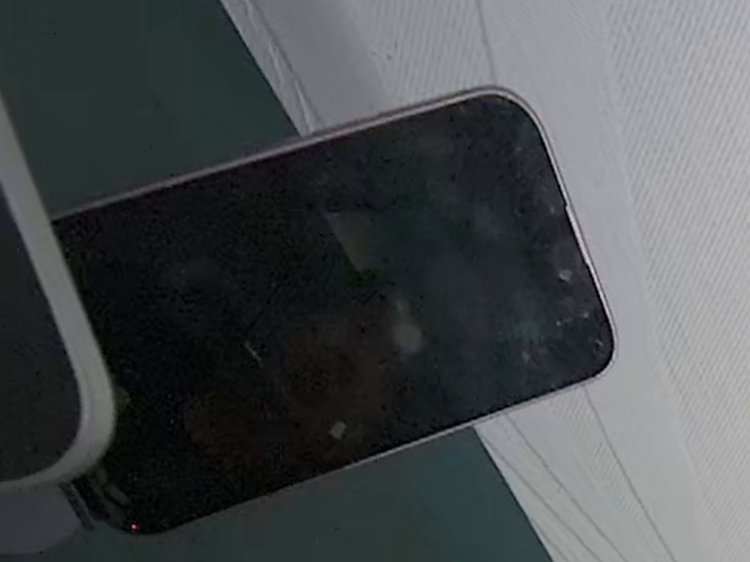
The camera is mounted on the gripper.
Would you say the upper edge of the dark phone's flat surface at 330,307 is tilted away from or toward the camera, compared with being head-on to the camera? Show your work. Normal (right, down, forward): [0.00, 0.19, -0.98]
Result: Toward the camera.
